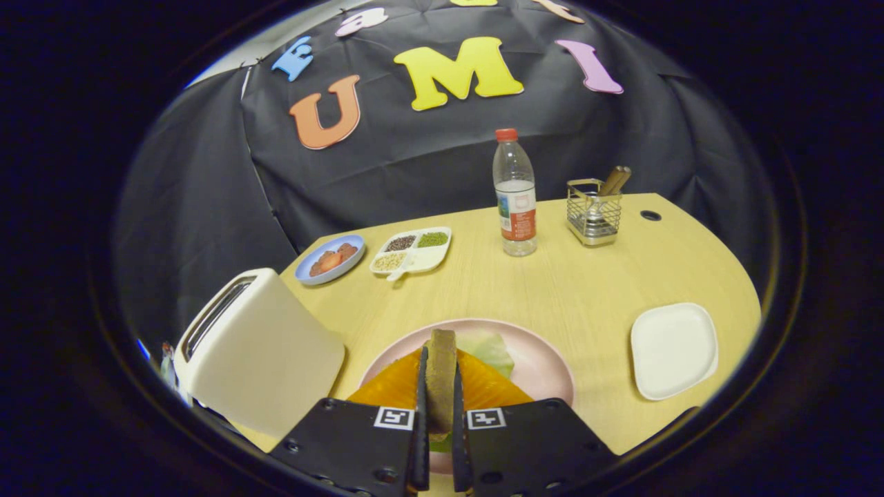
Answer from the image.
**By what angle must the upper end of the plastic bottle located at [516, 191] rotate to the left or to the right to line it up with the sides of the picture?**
turn it right by 6°

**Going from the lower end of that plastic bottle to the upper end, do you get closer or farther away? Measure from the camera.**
closer

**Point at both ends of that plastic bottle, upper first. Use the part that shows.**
[507, 128] and [519, 255]

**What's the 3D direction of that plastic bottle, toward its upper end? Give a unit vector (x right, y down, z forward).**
[-0.18, -0.88, -0.43]

